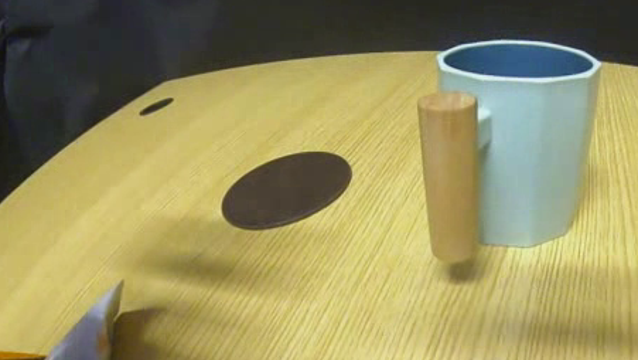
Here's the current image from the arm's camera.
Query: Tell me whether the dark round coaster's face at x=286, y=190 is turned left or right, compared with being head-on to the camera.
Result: left
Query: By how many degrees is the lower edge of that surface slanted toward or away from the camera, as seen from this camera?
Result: toward the camera by 57°
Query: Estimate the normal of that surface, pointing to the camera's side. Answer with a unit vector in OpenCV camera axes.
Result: (-0.25, -0.82, -0.52)
